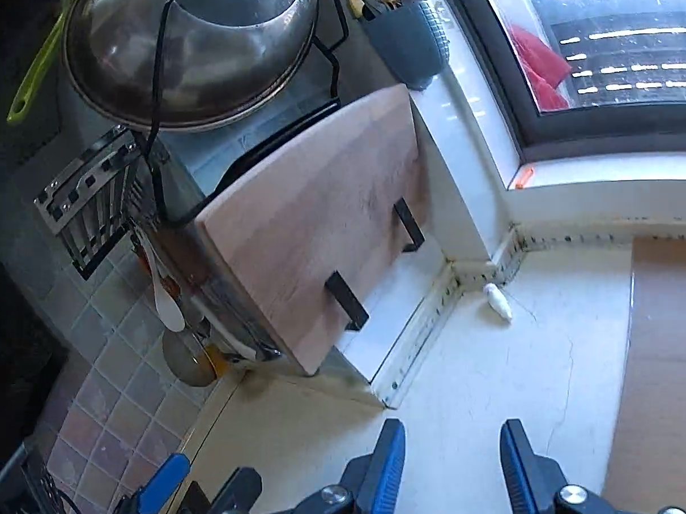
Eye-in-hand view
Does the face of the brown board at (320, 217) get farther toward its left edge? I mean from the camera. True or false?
False.
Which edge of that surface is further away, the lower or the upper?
The lower edge.
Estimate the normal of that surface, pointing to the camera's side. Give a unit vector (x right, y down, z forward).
x=0.76, y=0.18, z=-0.62
